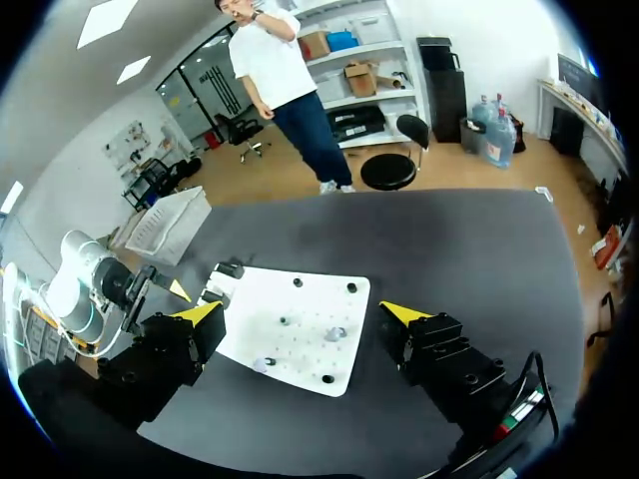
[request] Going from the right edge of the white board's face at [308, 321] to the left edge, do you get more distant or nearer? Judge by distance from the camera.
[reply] More distant.
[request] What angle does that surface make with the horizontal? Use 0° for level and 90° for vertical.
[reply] 0 deg.
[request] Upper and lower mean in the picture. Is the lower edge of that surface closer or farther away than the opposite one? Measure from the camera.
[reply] Closer.
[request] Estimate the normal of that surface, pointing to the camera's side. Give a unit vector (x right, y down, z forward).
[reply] [-0.33, -0.61, -0.72]
